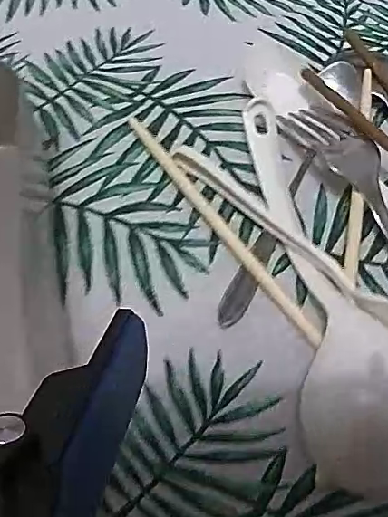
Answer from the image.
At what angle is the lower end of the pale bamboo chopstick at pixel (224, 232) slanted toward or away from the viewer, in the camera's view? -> toward by 29 degrees
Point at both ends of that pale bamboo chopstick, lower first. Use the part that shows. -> (322, 345) and (129, 117)
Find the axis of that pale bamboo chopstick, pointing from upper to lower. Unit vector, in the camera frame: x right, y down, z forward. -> x=0.55, y=0.70, z=-0.45
